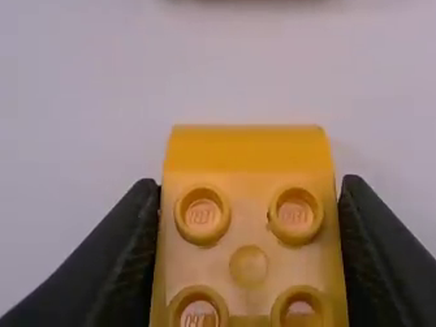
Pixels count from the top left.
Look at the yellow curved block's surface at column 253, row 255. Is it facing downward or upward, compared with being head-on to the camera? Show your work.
Normal (right, down, forward): (-0.02, -0.30, -0.95)
Result: up
